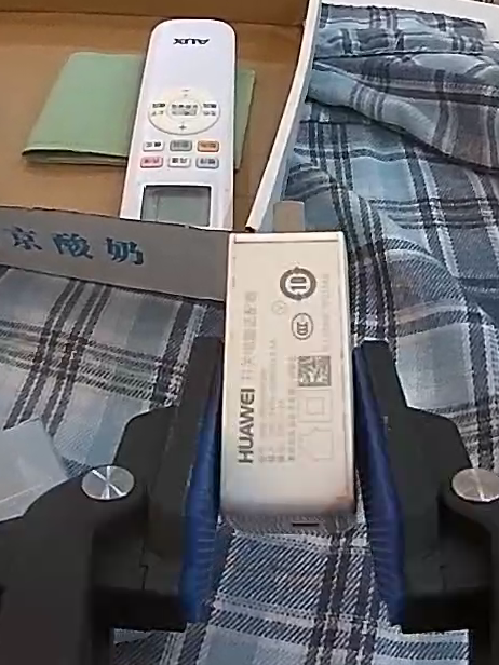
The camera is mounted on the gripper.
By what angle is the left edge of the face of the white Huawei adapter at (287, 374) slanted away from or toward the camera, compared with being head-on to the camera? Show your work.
Normal (right, down, forward): x=-0.09, y=-0.37, z=-0.93
Result: away by 2°
